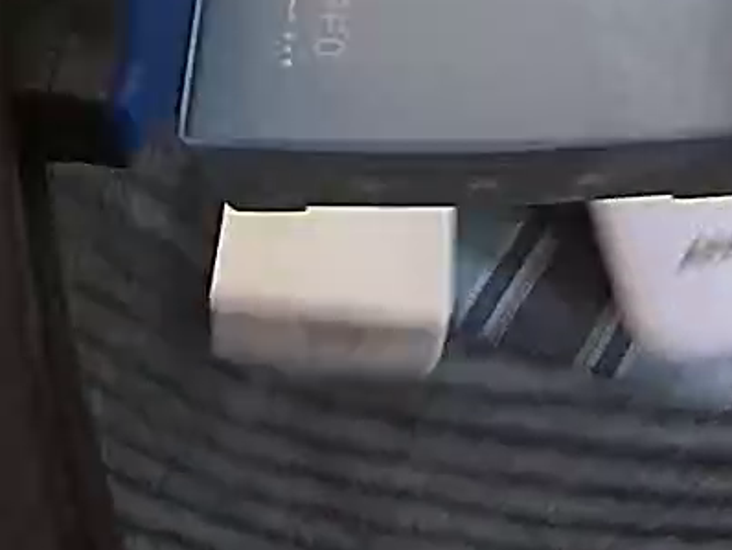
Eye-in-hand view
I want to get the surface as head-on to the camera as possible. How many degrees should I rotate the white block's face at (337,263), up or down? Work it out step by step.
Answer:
Normal (right, down, forward): x=0.03, y=-0.56, z=-0.83
Result: Turn it 34 deg down
